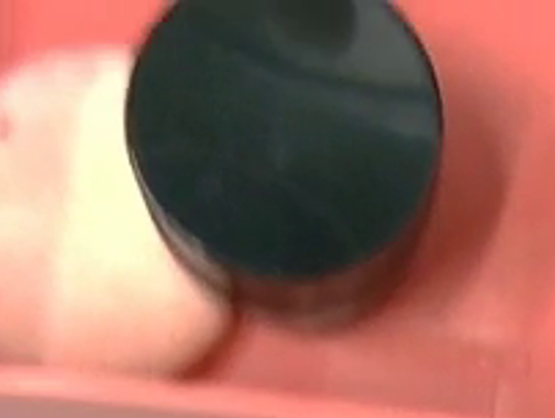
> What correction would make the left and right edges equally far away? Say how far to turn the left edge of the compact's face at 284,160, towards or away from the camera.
Turn it towards the camera by 5 degrees
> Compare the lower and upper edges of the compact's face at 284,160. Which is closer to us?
Lower
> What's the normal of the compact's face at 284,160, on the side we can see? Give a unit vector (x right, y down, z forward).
x=-0.10, y=-0.26, z=-0.96
